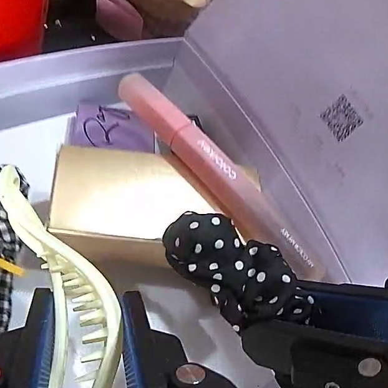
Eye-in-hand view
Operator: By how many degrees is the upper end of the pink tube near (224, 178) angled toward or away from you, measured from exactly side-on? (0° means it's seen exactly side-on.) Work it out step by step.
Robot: Ends: upper (122, 80); lower (318, 283)
Axis, lower to upper (right, down, forward): (-0.69, -0.71, 0.15)
Result: 8 deg away from me.
